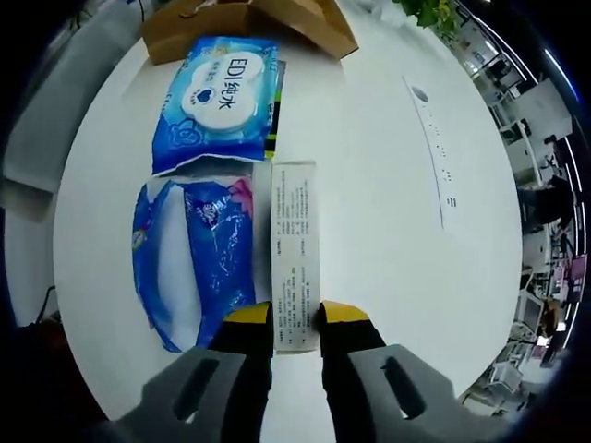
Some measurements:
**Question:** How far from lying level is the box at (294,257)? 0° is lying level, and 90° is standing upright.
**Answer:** 1°

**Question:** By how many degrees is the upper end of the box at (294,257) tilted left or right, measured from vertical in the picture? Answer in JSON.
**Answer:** {"direction": "left", "degrees": 1}

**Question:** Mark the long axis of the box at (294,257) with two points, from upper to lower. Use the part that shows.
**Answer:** (293,162) and (295,351)

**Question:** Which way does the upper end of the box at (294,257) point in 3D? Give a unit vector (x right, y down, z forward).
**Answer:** [-0.01, -0.99, 0.16]

